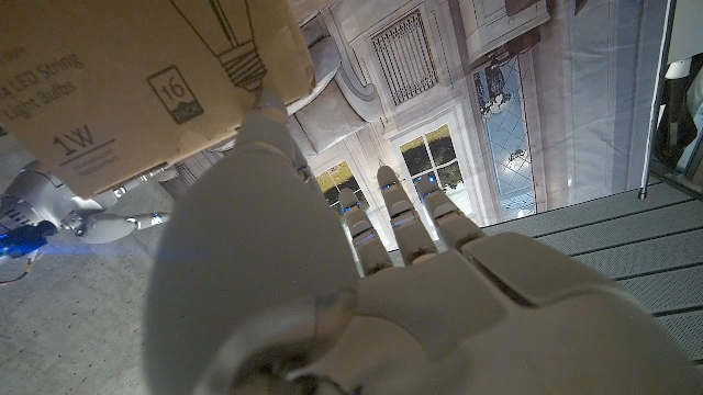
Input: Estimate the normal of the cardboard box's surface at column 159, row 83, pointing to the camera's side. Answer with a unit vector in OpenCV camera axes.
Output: (0.19, 0.47, -0.86)
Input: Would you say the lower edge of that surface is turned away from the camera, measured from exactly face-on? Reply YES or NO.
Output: YES
